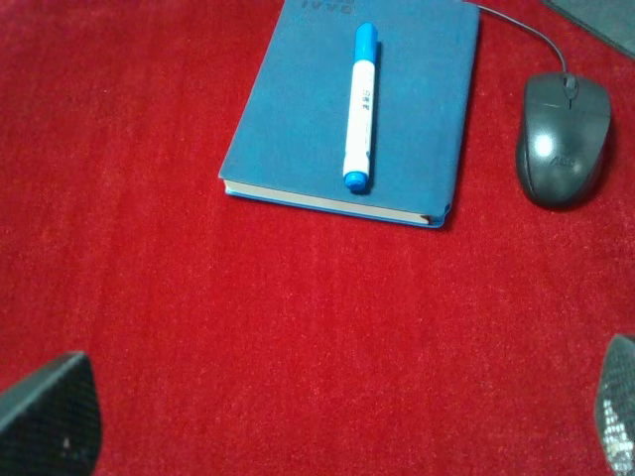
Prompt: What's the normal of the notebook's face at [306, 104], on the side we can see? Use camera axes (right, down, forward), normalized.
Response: [-0.03, -0.50, -0.87]

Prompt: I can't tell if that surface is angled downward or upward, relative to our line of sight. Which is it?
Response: up

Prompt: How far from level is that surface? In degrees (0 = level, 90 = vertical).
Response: 2°

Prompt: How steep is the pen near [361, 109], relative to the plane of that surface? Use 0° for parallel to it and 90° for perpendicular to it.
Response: 1°

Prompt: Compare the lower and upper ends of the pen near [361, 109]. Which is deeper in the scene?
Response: upper

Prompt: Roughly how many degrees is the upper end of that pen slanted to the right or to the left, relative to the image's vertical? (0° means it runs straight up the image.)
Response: 4° right

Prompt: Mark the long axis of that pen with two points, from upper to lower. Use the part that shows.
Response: [367, 23] and [356, 191]

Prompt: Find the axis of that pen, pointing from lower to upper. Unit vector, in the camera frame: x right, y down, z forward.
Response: [0.09, -0.86, 0.50]

